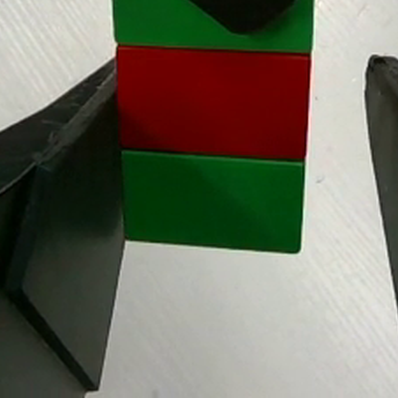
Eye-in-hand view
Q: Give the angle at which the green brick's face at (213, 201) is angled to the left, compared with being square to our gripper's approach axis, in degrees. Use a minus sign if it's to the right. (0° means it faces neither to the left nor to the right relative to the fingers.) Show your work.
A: Normal (right, down, forward): (-0.16, 0.59, -0.79)
Fingers: (0.05, -0.92, 0.39)
Result: 5
